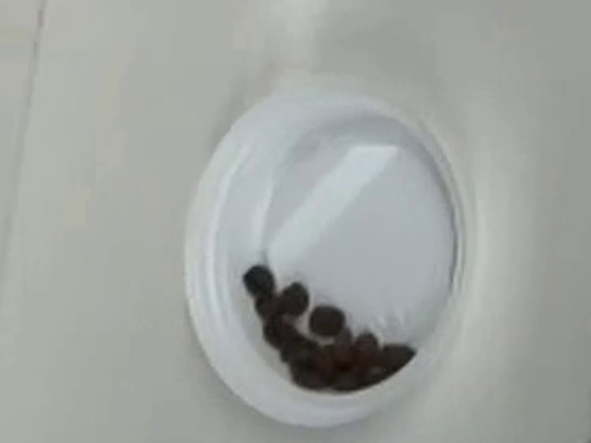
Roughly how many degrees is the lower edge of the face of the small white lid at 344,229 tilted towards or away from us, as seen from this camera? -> 4 degrees towards us.
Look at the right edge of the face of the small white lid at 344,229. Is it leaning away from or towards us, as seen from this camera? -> Towards us.
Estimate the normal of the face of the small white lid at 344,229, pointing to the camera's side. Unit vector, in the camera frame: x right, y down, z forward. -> x=-0.61, y=-0.06, z=-0.79
